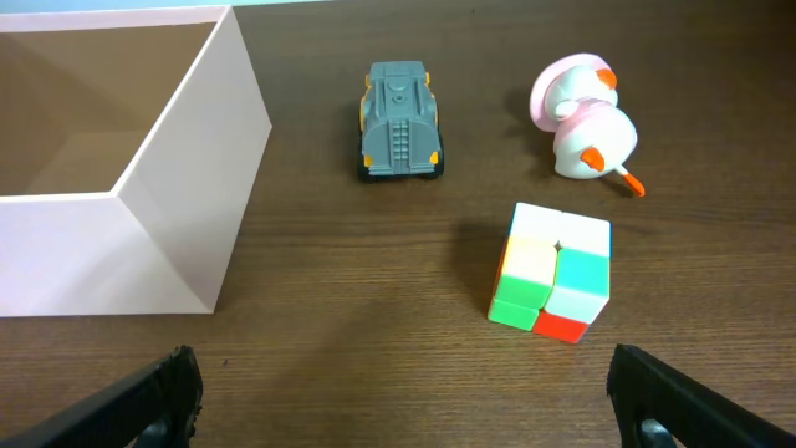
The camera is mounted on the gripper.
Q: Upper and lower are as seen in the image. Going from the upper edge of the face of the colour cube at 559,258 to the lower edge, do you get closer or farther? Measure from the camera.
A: Closer.
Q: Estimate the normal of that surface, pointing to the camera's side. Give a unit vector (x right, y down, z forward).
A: [-0.03, -0.64, -0.77]
